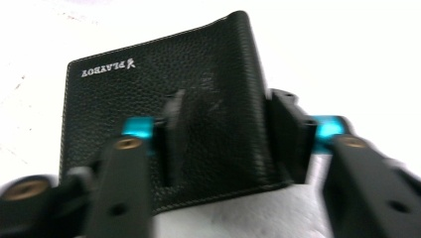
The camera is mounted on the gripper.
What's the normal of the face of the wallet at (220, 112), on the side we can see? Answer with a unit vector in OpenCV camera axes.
[-0.17, -0.32, -0.93]
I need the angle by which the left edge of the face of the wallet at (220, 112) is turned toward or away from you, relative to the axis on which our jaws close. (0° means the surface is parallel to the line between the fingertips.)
10 deg away from me
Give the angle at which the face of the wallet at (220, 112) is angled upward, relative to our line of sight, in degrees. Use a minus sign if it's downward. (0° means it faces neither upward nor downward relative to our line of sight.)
21
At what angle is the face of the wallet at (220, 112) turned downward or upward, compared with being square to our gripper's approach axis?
37 deg upward
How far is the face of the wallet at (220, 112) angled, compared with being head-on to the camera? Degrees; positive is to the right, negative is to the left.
-8
